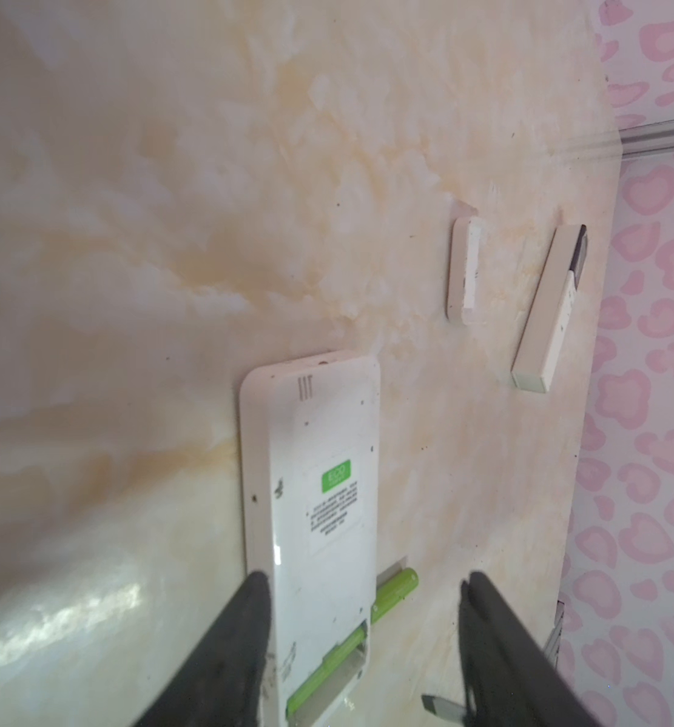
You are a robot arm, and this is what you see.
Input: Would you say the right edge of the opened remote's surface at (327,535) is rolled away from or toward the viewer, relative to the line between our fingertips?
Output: Away
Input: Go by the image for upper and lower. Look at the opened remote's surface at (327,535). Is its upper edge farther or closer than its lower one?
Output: Closer
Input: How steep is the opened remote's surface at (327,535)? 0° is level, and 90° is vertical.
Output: 1°
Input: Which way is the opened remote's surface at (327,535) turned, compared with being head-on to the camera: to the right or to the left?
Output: Right
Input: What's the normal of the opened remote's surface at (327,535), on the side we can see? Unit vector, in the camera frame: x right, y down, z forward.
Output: x=0.73, y=0.14, z=-0.67
